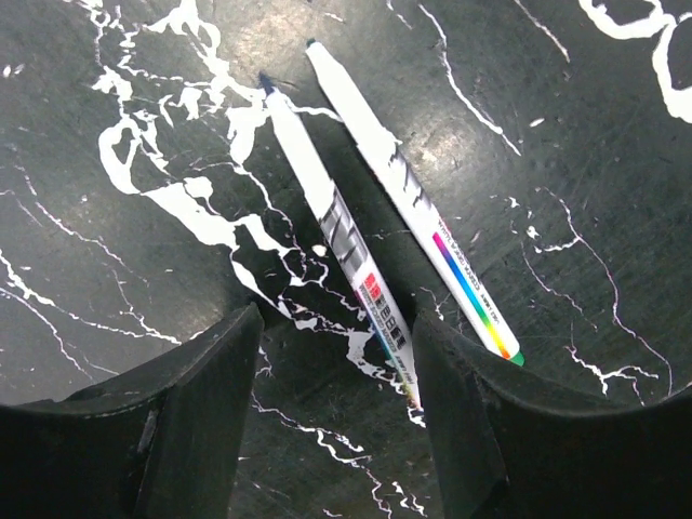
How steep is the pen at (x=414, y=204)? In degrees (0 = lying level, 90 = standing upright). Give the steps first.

Ends: upper (x=309, y=40); lower (x=516, y=367)
Axis, lower to upper (right, down, forward): x=-0.56, y=-0.77, z=-0.32
Up: x=0.08, y=0.36, z=-0.93
Result: 2 degrees

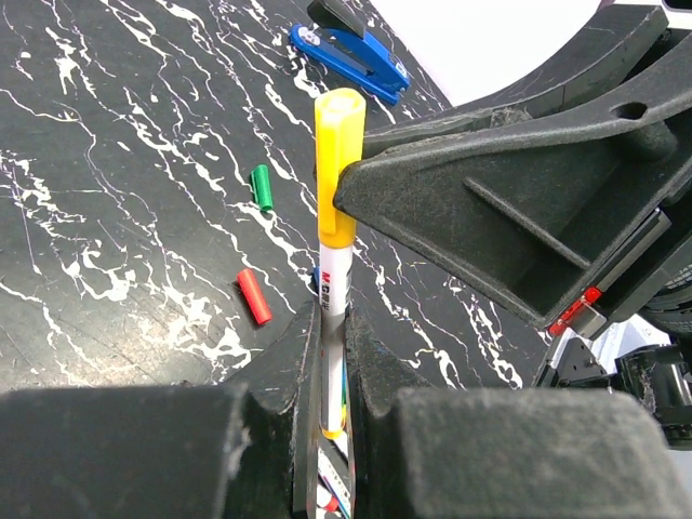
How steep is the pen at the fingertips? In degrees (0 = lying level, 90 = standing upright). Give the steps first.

Ends: lower (x=332, y=438); upper (x=336, y=88)
Axis, upper to lower (right, down, forward): x=-0.03, y=0.80, z=0.60
Up: x=0.52, y=-0.40, z=-0.75
Result: 52 degrees

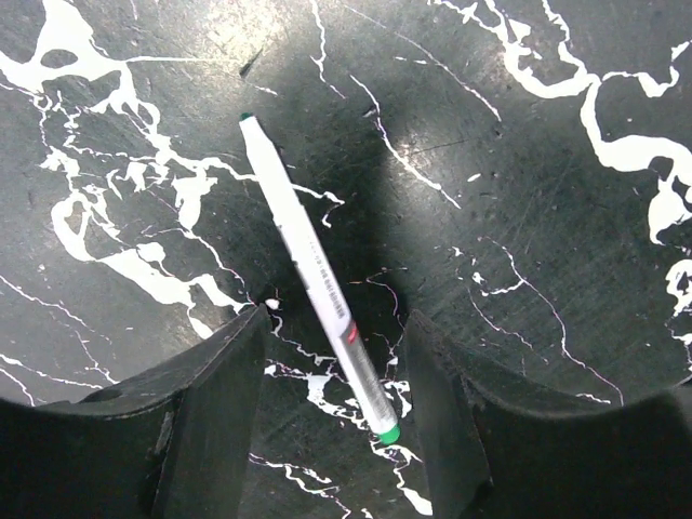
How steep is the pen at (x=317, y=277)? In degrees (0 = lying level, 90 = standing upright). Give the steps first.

Ends: lower (x=391, y=443); upper (x=245, y=113)
Axis, upper to lower (right, down, forward): x=0.35, y=0.87, z=0.35
Up: x=0.09, y=0.38, z=-0.92
Result: 2 degrees

